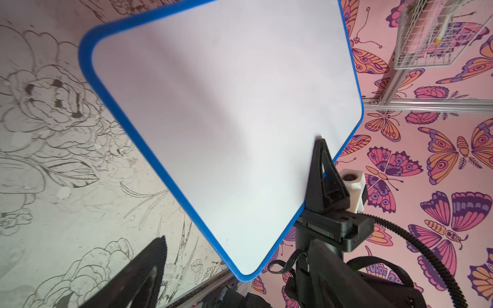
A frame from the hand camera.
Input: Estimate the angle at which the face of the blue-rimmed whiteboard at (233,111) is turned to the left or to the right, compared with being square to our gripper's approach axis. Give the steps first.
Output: Normal (right, down, forward): (0.61, 0.07, -0.79)
Fingers: (-0.04, -0.47, 0.88)
Result: right by 37°
